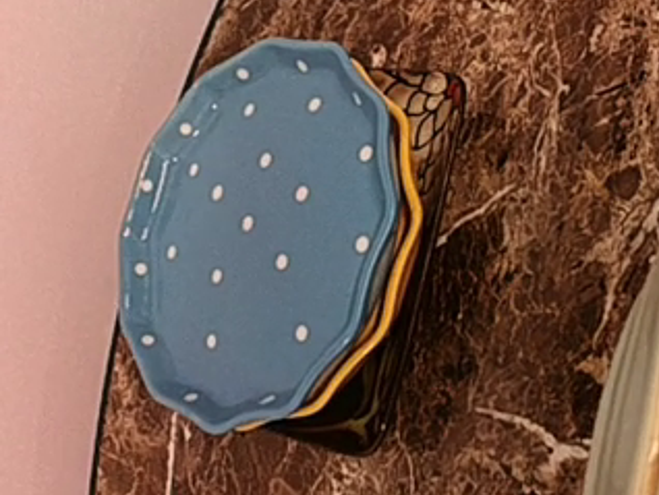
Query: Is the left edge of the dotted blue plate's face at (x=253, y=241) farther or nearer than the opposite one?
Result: farther
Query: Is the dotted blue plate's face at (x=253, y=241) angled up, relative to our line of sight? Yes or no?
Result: yes
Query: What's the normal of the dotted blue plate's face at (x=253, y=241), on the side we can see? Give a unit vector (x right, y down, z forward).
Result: (-0.62, -0.20, -0.76)
